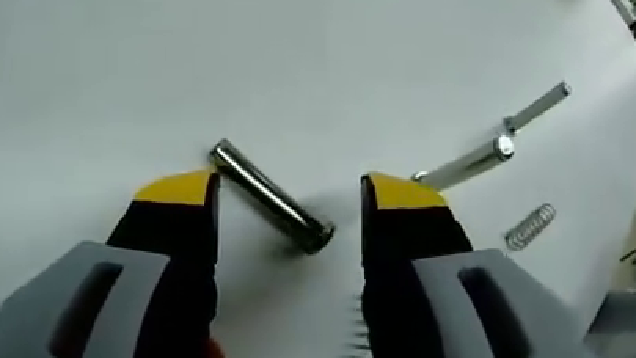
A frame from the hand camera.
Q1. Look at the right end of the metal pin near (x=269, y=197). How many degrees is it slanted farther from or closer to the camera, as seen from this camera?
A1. 3 deg farther

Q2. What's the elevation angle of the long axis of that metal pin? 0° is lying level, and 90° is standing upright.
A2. 2 deg

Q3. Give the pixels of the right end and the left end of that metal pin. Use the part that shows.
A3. (x=324, y=247) and (x=216, y=144)

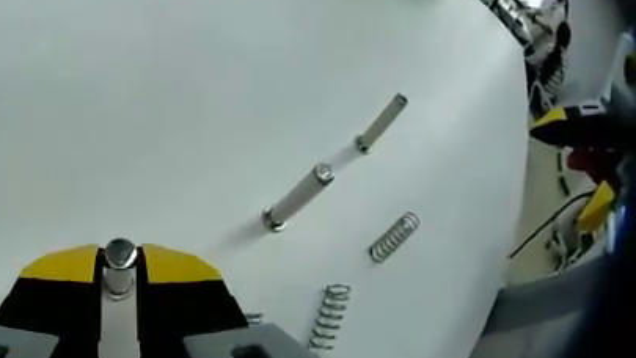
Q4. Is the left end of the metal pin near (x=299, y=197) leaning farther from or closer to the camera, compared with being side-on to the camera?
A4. Farther

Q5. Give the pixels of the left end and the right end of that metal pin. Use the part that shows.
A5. (x=265, y=226) and (x=331, y=166)

